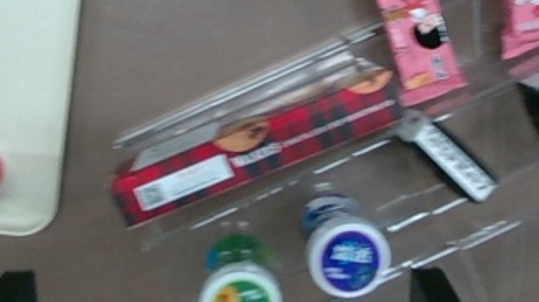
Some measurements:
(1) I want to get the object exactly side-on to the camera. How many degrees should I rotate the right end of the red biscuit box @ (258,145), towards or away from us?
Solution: turn it 3 degrees away from us
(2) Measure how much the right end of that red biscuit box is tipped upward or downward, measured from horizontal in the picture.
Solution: 20 degrees upward
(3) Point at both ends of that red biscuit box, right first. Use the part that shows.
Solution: (400,93) and (113,198)
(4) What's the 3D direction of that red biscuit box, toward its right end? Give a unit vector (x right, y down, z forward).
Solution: [0.94, -0.34, -0.04]
